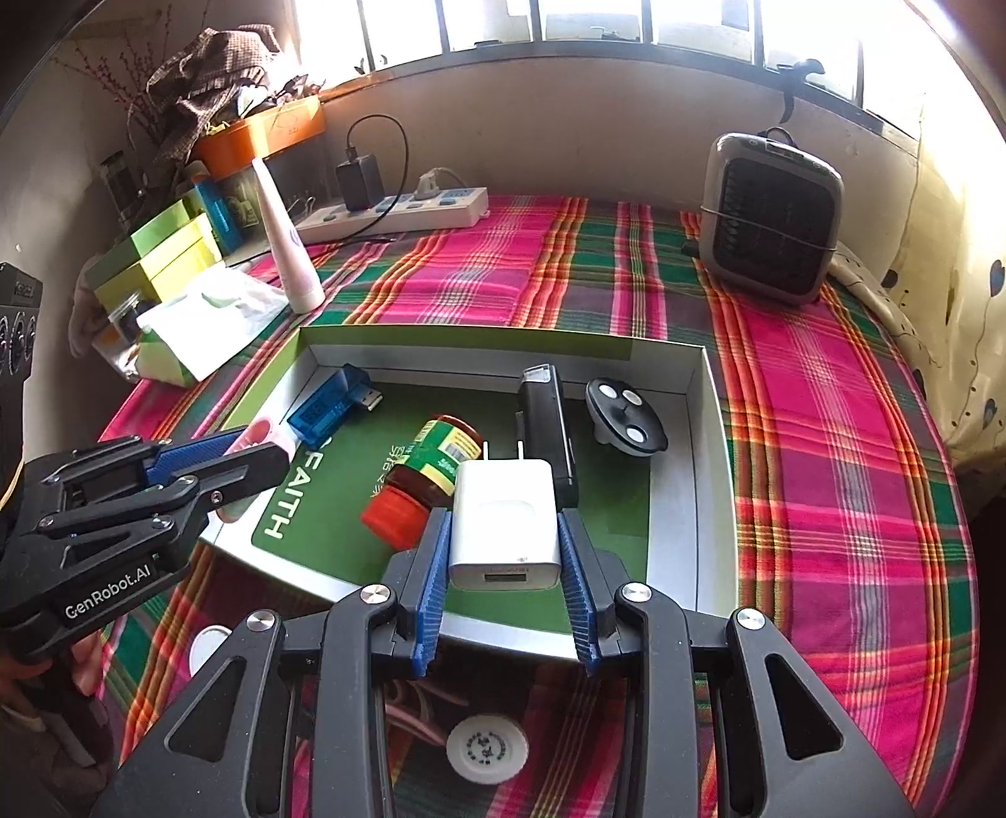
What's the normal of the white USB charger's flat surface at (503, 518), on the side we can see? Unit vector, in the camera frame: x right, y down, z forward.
[-0.04, -0.74, -0.67]
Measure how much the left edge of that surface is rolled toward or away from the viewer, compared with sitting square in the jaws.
3 degrees away from the viewer.
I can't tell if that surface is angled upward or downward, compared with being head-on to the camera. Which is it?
Upward.
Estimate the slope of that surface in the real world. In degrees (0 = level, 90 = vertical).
7 degrees.
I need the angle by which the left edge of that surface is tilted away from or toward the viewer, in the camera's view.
2 degrees away from the viewer.
